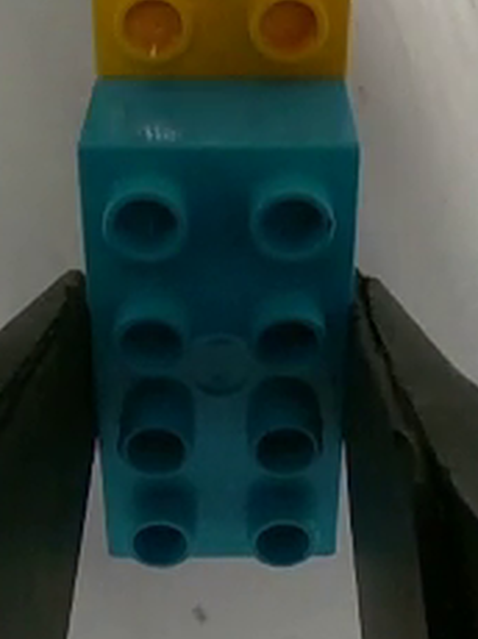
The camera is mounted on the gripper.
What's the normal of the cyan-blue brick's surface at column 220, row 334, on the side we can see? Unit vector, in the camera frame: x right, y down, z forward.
x=-0.02, y=0.56, z=-0.83
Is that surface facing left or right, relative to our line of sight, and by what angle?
Left by 3 degrees
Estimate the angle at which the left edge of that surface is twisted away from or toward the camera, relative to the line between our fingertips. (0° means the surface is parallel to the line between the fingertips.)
0 degrees
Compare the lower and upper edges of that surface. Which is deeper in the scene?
Lower
